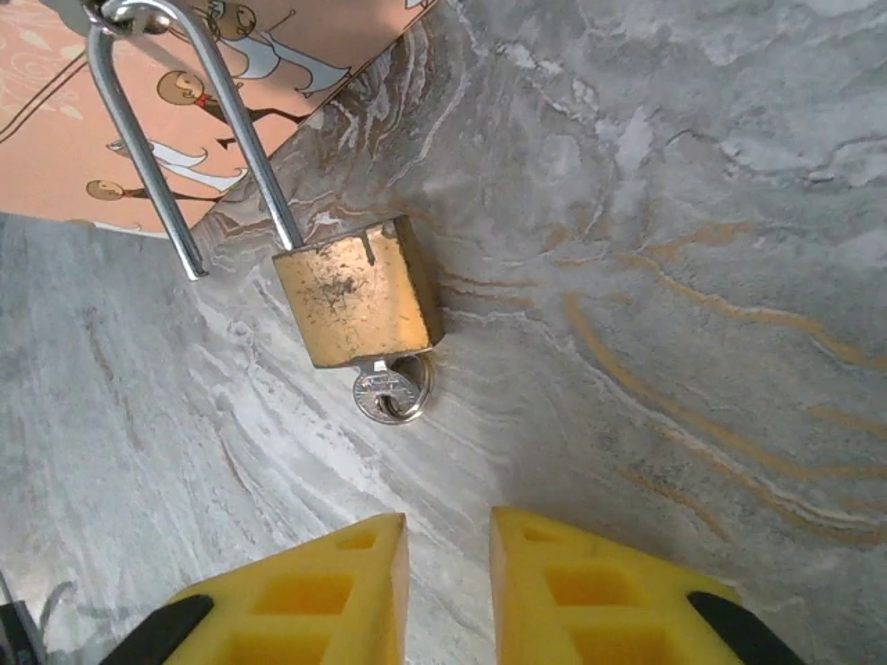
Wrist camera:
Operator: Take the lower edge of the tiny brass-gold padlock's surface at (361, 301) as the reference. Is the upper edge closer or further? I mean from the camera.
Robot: closer
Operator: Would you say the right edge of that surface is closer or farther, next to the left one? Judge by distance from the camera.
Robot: closer
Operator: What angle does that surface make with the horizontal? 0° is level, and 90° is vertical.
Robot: 28°
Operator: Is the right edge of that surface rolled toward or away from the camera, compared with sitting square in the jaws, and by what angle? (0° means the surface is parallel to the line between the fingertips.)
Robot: 23° toward the camera
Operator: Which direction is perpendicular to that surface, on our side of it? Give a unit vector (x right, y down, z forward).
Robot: [-0.40, 0.32, -0.86]
